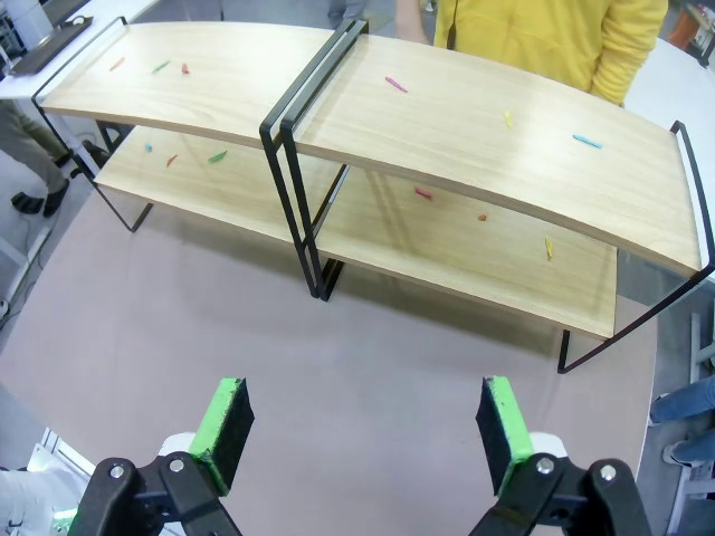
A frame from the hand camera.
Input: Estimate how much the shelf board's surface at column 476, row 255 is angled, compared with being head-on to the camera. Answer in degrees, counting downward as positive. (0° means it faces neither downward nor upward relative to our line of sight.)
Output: -30
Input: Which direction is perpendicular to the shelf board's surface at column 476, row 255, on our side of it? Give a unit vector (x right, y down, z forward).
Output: (-0.03, -0.46, -0.89)
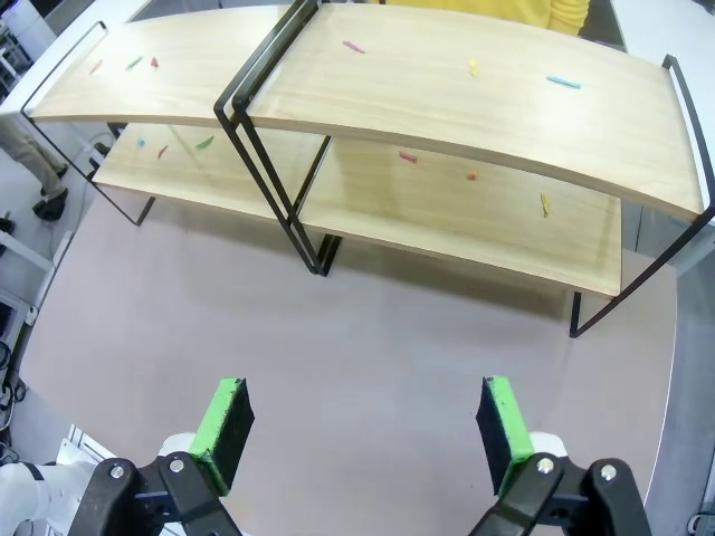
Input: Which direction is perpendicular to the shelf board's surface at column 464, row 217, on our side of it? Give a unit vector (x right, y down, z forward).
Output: (-0.14, -0.41, -0.90)
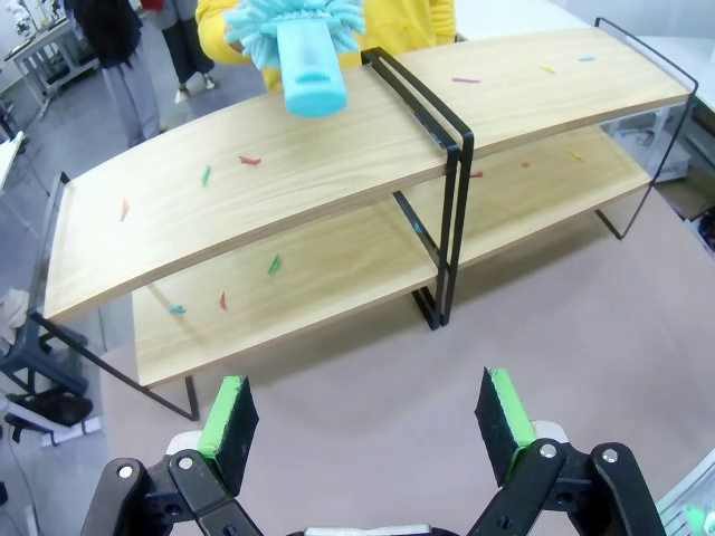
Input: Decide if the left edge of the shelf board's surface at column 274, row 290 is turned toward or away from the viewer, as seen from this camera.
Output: away from the viewer
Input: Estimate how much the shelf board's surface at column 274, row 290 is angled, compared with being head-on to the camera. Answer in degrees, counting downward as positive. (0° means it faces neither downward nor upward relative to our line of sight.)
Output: -32
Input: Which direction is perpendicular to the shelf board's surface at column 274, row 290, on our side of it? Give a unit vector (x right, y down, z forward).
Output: (-0.11, -0.55, -0.83)
